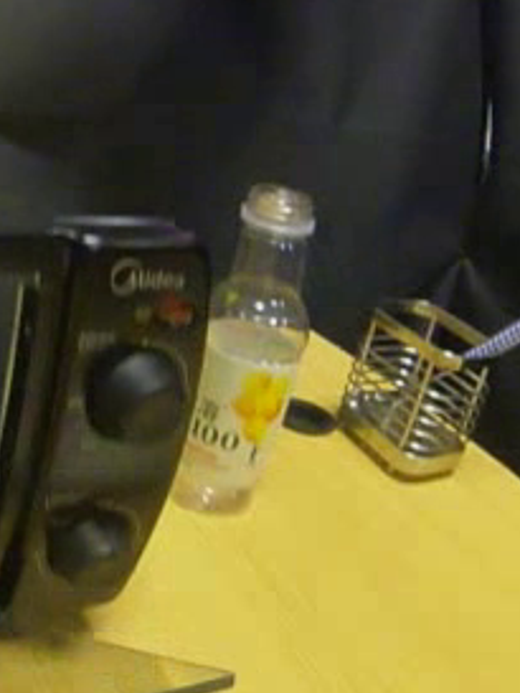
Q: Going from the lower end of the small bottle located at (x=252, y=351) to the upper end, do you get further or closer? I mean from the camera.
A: Closer
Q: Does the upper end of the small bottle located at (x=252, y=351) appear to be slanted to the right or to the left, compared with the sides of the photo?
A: To the right
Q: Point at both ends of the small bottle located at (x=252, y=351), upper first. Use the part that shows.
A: (x=281, y=186) and (x=206, y=512)
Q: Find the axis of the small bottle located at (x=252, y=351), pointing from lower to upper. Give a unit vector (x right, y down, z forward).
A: x=0.22, y=-0.97, z=-0.14
